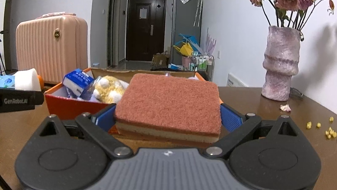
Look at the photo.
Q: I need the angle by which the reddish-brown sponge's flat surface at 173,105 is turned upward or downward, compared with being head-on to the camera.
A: 40 degrees up.
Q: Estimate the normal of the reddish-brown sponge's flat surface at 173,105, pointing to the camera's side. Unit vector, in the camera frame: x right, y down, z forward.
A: (0.06, -0.69, -0.72)
